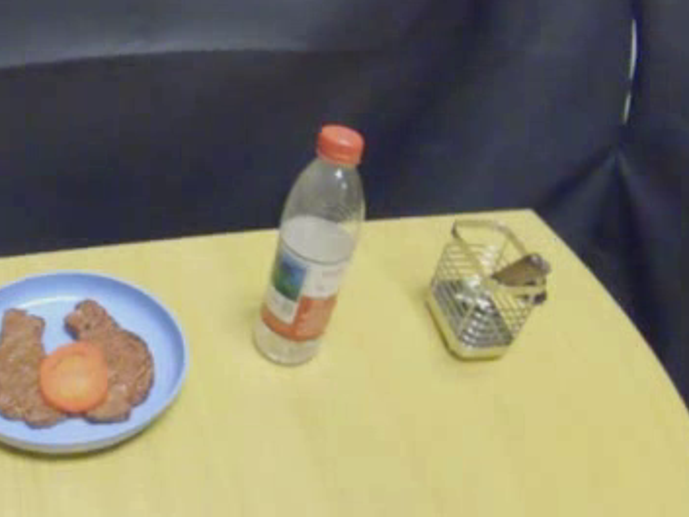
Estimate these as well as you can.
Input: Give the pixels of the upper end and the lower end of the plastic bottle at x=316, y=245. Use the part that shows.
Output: x=340, y=125 and x=280, y=363
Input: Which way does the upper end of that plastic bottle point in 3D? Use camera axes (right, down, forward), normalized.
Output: x=0.26, y=-0.86, z=-0.44
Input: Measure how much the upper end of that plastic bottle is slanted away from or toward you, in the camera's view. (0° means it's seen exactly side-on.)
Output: toward me by 27 deg
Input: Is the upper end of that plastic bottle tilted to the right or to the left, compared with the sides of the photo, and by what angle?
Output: to the right by 14 deg
